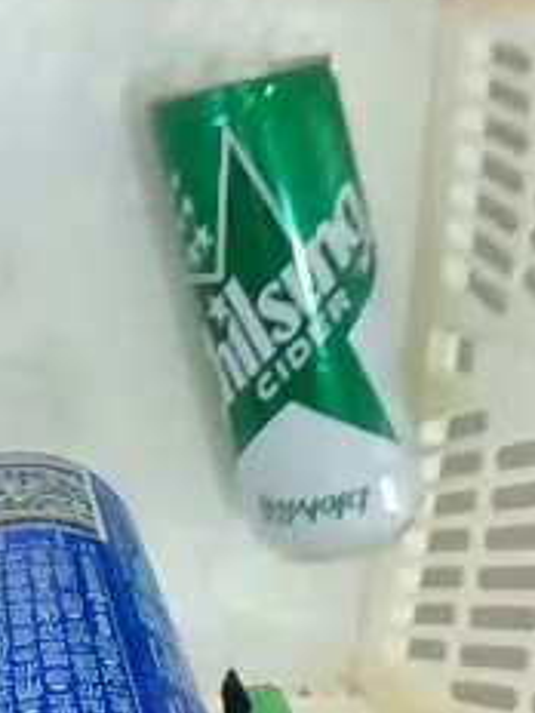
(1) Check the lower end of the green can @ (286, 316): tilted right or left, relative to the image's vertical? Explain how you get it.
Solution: Ends: lower (337, 554); upper (226, 80)
Result: Right
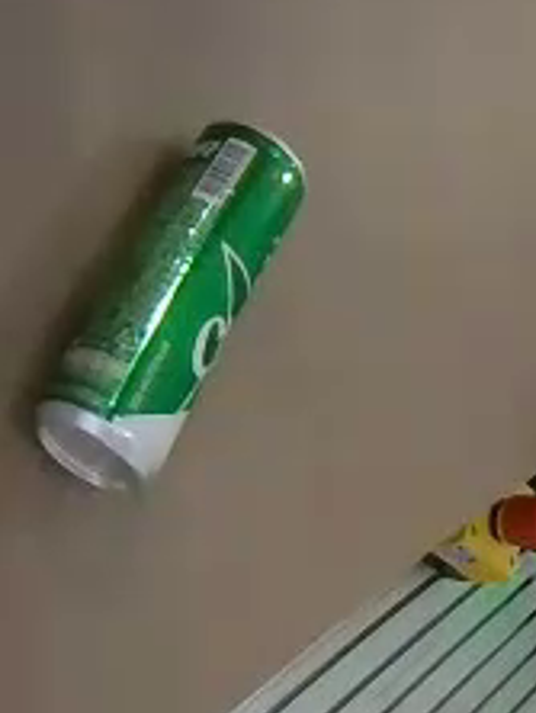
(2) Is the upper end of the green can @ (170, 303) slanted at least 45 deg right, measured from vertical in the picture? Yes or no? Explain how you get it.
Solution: Ends: upper (270, 134); lower (83, 480)
Result: No
